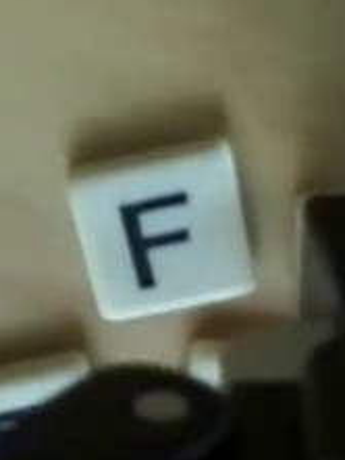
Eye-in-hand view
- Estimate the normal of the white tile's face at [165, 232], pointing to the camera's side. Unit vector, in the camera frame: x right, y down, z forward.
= [0.04, 0.49, -0.87]
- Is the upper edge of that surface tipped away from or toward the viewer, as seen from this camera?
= Toward the viewer.
